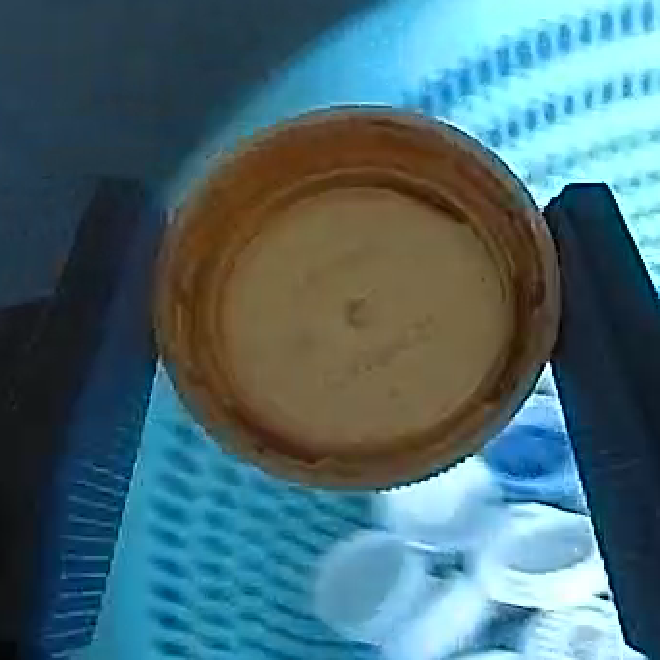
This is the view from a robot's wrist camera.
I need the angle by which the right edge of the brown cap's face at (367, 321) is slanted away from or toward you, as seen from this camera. Toward by 3°
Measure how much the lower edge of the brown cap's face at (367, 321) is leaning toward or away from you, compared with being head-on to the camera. Toward by 6°
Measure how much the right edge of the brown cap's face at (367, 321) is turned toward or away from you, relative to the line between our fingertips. Toward by 4°
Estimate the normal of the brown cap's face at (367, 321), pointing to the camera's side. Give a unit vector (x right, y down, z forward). x=-0.08, y=-0.10, z=-0.99
